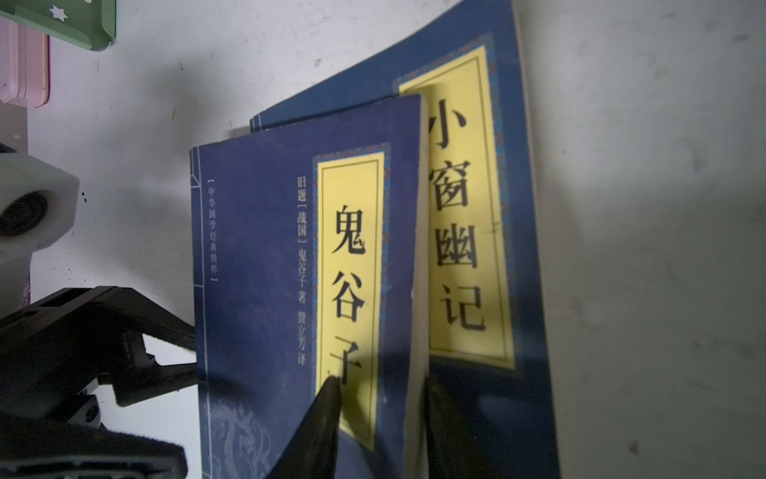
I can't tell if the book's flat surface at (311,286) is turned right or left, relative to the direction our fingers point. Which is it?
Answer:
left
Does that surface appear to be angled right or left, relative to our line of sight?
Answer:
left
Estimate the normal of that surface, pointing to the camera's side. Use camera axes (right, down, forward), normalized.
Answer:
[-0.50, 0.02, -0.87]
